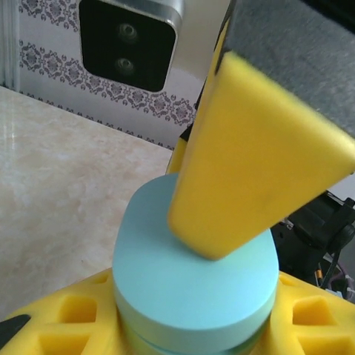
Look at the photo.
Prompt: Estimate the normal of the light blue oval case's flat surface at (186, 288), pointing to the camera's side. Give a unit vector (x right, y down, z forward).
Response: [0.05, -0.78, -0.62]

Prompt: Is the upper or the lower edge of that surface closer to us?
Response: lower

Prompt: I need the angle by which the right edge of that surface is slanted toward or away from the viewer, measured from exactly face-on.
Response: away by 4 degrees

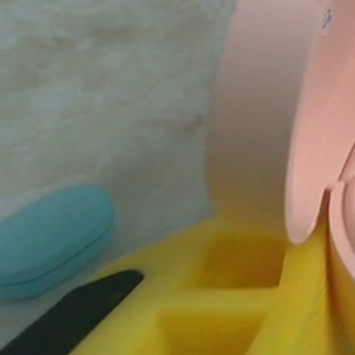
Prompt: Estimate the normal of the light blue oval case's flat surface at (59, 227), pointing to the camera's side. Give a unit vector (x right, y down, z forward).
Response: [-0.09, -0.69, -0.72]

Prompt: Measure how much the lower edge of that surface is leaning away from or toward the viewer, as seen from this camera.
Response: toward by 41 degrees

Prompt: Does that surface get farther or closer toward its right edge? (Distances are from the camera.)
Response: closer

